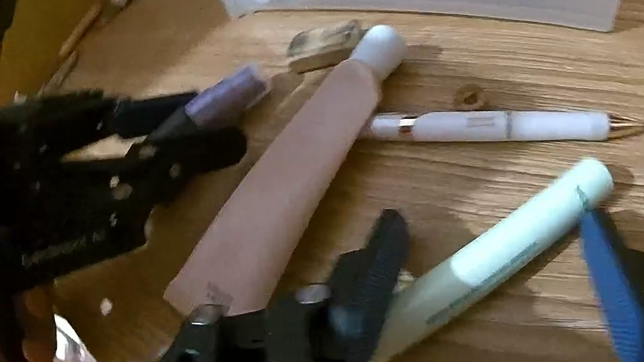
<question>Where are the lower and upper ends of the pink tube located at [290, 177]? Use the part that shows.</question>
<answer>[203, 330] and [398, 33]</answer>
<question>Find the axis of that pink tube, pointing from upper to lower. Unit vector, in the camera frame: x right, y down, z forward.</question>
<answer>(-0.52, 0.79, -0.31)</answer>
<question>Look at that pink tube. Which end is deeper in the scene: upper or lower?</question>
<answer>The upper end.</answer>
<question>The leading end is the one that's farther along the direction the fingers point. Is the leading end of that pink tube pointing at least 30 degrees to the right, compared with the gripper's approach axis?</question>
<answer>No.</answer>
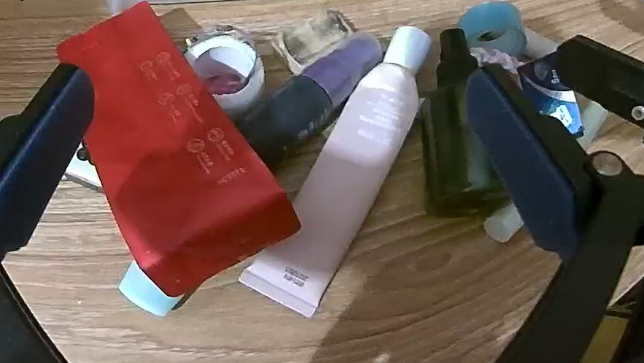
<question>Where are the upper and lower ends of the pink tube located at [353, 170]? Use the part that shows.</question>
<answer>[414, 26] and [280, 305]</answer>
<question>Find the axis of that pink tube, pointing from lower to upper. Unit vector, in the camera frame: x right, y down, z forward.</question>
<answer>(0.42, -0.85, 0.31)</answer>
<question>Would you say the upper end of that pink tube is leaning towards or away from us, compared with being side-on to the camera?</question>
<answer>Away from us.</answer>
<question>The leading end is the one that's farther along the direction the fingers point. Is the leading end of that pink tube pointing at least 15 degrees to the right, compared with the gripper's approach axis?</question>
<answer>Yes.</answer>
